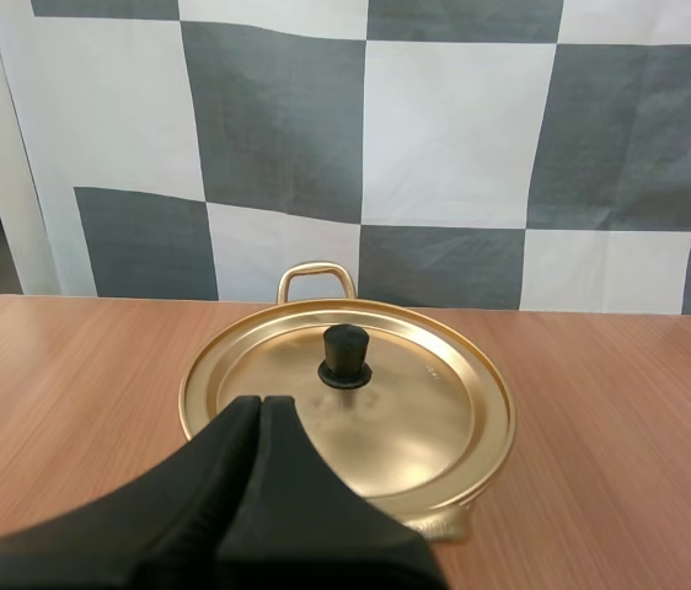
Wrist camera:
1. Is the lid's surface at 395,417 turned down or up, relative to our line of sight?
up
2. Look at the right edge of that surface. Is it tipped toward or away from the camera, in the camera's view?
away
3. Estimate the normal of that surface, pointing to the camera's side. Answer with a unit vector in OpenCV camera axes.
(0.08, -0.89, -0.45)
